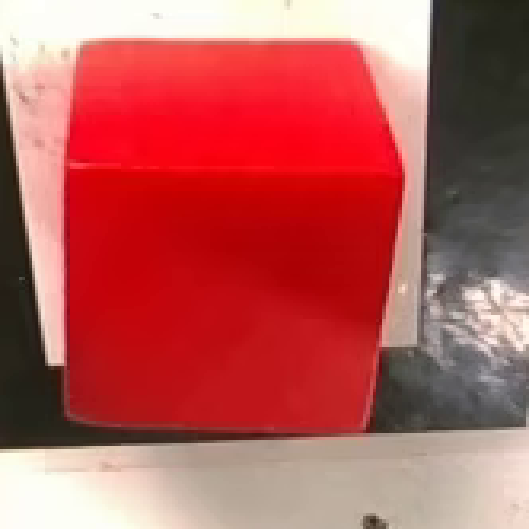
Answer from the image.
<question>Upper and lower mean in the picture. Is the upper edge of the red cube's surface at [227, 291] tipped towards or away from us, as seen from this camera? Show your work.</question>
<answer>Normal (right, down, forward): [0.04, 0.52, -0.85]
Result: towards</answer>
